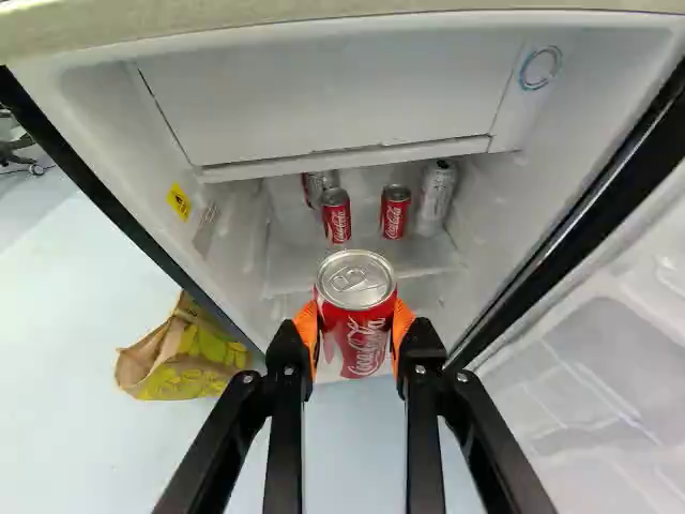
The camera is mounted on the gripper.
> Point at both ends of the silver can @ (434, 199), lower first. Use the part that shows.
(426, 236) and (443, 159)
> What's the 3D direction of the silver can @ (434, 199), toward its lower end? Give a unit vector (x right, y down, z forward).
[0.09, 0.66, 0.75]
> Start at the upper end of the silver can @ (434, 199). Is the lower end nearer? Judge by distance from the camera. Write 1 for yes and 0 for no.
0
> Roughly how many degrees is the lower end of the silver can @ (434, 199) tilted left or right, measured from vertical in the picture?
left by 13 deg
